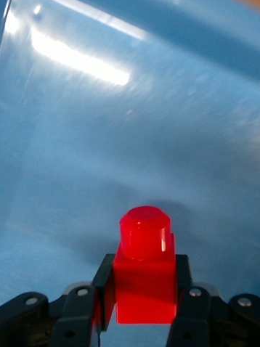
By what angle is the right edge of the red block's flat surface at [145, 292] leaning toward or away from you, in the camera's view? toward me by 5°
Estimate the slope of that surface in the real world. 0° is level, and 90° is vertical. 7°
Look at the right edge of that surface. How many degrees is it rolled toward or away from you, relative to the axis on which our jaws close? toward me by 1°
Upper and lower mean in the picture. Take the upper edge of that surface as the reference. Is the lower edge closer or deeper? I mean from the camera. deeper
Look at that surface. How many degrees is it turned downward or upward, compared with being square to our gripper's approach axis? downward by 5°
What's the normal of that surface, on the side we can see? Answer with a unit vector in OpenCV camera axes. x=-0.14, y=0.17, z=-0.98
